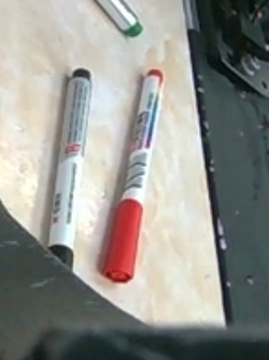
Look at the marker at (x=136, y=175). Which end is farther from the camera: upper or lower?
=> The upper end
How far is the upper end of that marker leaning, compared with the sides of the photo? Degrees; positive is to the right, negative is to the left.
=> 11
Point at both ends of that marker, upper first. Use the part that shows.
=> (x=156, y=69) and (x=116, y=282)
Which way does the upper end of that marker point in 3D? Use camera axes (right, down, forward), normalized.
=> (0.14, -0.69, 0.71)
